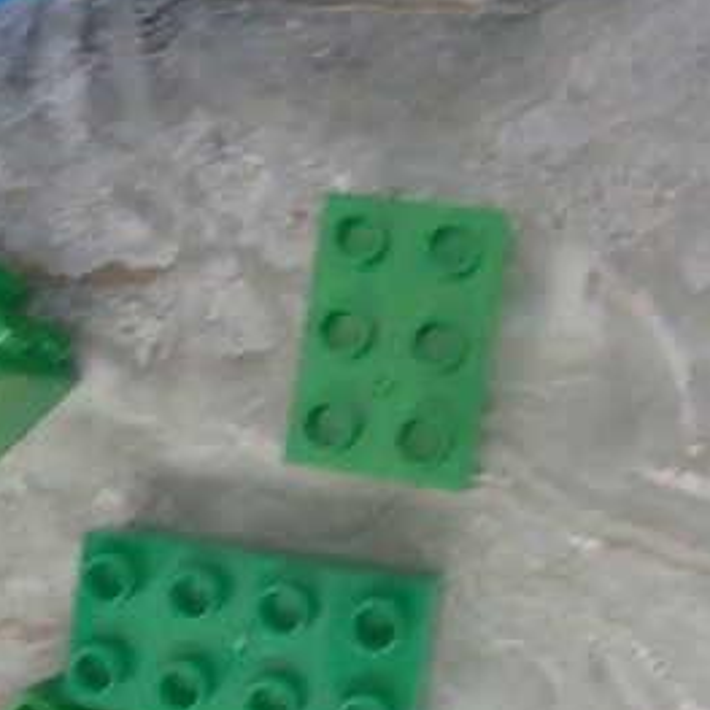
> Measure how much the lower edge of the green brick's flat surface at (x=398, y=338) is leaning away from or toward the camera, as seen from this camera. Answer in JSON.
{"direction": "toward", "degrees": 6}
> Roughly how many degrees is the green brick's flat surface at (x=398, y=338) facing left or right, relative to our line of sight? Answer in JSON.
{"direction": "left", "degrees": 10}
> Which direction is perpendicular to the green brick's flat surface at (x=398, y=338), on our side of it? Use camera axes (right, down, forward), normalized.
(-0.20, -0.09, -0.97)
